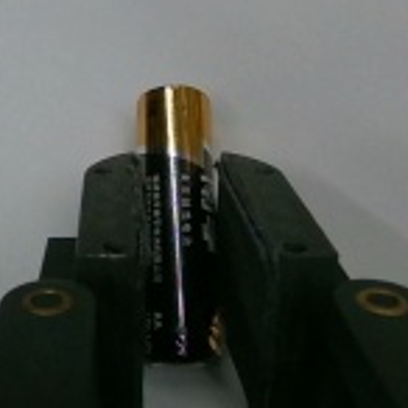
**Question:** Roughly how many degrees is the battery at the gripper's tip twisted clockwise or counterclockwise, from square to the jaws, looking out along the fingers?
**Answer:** 0 deg

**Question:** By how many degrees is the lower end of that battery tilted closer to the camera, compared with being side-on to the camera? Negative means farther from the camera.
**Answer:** 14

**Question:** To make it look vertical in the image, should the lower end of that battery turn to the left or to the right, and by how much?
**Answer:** Turn it to the left by 2 deg

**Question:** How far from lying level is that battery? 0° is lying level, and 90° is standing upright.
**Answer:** 4 deg

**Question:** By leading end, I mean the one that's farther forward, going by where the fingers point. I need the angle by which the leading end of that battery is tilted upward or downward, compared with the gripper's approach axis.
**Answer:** Upward by 54 deg

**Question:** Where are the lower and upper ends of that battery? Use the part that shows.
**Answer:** (183, 362) and (175, 85)

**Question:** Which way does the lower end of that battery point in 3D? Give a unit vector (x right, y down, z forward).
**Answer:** [0.04, 0.97, -0.25]

